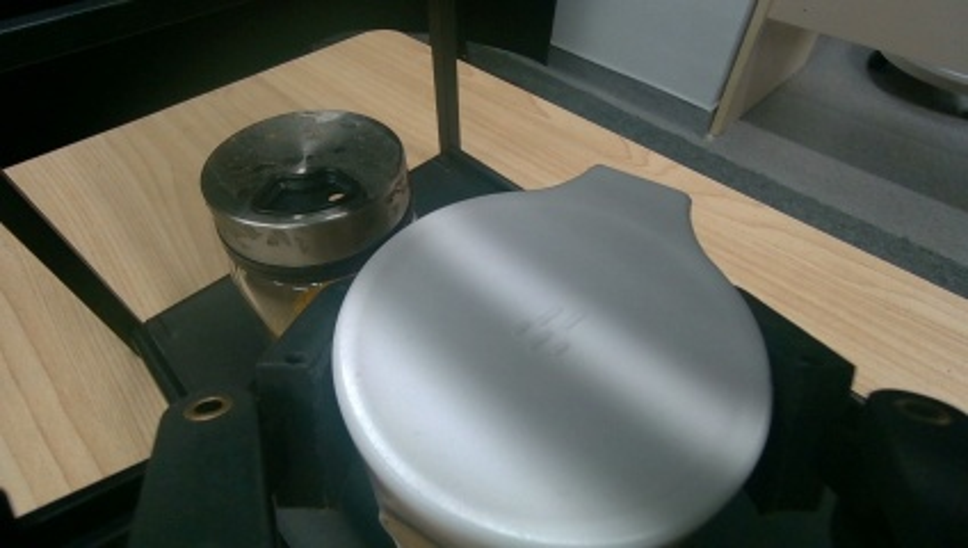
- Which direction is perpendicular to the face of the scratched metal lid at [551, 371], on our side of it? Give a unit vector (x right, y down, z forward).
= x=0.04, y=-0.65, z=-0.76
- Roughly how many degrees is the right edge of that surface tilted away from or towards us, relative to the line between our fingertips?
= away by 2°
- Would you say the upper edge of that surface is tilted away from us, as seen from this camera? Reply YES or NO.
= YES
